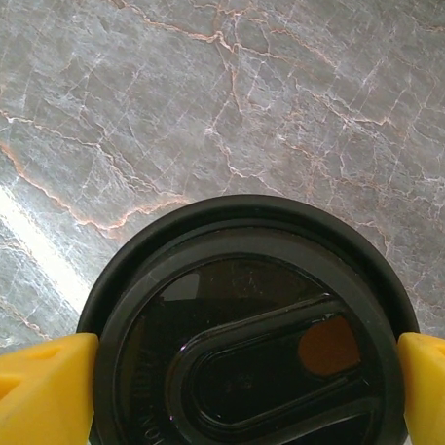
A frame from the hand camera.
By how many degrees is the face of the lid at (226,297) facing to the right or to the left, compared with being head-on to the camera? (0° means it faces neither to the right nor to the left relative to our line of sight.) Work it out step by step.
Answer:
Normal (right, down, forward): x=-0.03, y=0.00, z=-1.00
Result: 1° to the left
